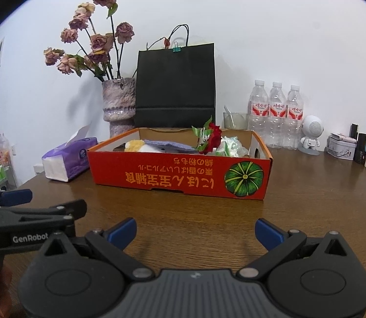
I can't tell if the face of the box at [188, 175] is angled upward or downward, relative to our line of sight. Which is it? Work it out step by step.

Normal (right, down, forward): [-0.24, 0.37, -0.90]
Result: down

